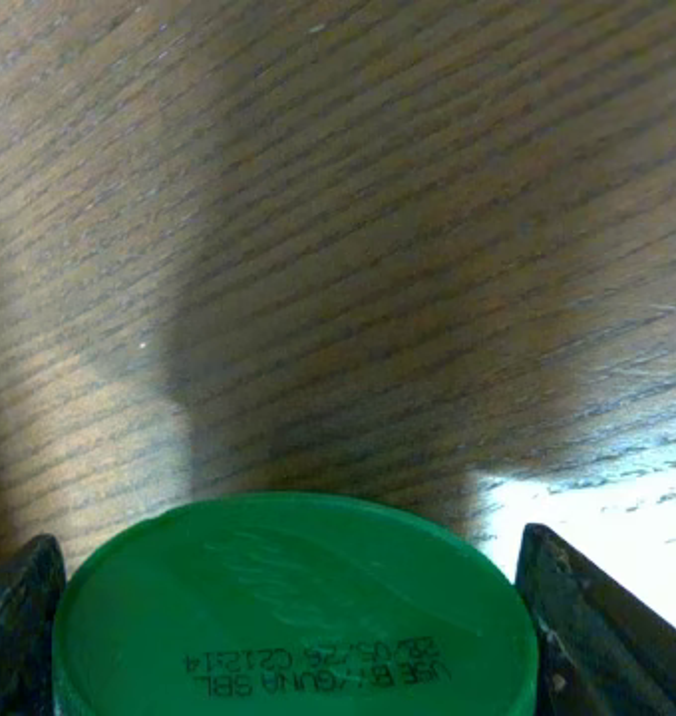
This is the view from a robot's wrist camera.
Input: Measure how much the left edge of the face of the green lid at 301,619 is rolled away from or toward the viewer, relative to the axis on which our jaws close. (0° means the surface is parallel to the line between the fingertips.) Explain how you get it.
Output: Normal (right, down, forward): x=0.08, y=-0.72, z=-0.68
Line between the fingertips: x=1.00, y=0.01, z=0.08
Result: toward by 1 degree
